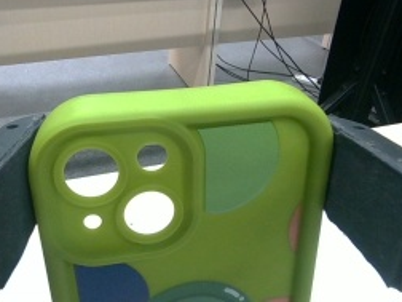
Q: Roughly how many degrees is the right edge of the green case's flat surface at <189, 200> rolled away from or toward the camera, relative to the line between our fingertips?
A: Away by 5 degrees.
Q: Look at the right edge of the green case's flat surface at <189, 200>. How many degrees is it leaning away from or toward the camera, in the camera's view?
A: Away by 12 degrees.
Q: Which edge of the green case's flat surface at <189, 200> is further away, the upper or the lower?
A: Lower.
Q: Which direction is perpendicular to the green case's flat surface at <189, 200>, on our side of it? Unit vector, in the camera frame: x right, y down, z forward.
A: x=0.22, y=0.37, z=-0.90
